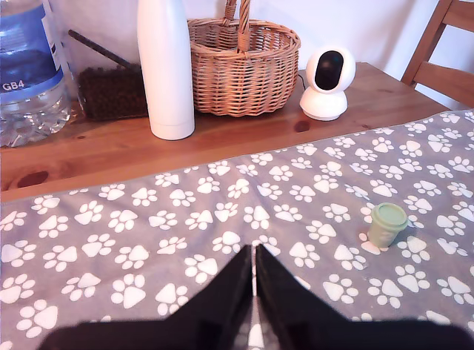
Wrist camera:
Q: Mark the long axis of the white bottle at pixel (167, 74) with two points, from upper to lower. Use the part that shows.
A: (158, 0) and (175, 139)
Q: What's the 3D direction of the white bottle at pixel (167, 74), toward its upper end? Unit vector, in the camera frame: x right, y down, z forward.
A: [0.03, -0.74, -0.68]
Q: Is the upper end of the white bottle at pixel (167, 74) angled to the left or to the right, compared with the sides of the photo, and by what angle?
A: 7 deg to the left
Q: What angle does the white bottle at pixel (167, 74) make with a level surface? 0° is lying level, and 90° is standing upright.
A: 87 deg
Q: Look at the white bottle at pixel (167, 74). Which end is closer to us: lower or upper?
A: The upper end
